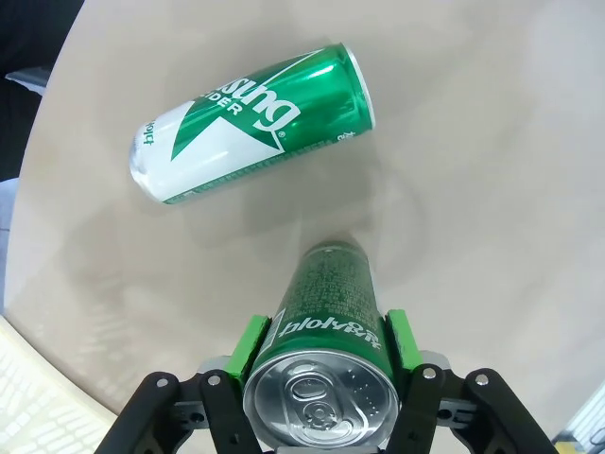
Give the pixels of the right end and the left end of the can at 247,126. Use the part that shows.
366,86 and 132,175
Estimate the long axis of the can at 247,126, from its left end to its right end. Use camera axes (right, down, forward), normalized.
(0.94, -0.28, -0.18)
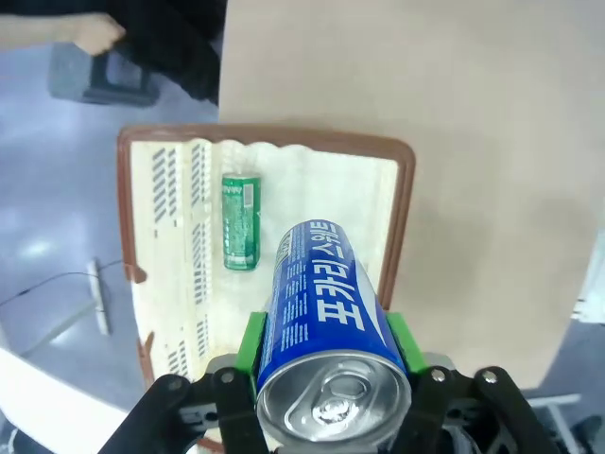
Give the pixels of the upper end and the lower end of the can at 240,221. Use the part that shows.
240,173 and 241,270
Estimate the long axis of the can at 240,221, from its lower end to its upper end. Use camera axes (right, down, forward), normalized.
(0.04, -0.96, -0.27)
